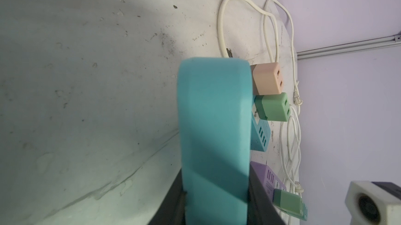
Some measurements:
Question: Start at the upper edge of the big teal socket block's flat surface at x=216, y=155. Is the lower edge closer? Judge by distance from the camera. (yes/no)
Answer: No.

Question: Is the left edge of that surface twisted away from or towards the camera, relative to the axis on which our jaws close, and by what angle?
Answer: Towards the camera by 2 deg.

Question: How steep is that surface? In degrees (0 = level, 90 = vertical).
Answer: 53 deg.

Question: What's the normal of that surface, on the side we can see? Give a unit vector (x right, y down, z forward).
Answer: (-0.06, 0.38, -0.92)

